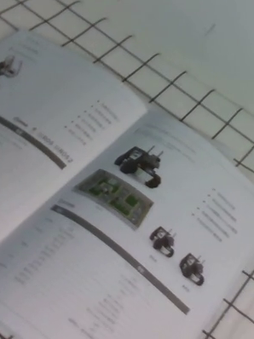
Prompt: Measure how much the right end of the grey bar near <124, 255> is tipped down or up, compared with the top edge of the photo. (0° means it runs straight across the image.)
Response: down by 40 degrees

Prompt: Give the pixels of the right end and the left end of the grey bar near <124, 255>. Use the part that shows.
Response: <189, 310> and <58, 201>

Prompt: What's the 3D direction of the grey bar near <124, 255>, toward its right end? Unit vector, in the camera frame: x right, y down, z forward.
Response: x=0.76, y=0.63, z=-0.19

